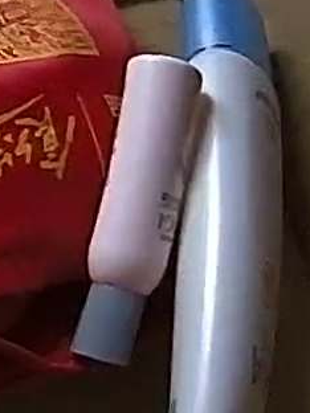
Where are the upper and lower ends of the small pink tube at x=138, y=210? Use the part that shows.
x=165, y=55 and x=98, y=362
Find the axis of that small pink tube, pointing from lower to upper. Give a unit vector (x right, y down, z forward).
(0.21, -0.97, 0.13)
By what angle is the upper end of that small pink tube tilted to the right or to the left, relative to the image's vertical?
12 degrees to the right.
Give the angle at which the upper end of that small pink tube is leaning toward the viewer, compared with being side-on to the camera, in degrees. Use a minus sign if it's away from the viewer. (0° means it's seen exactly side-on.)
-7
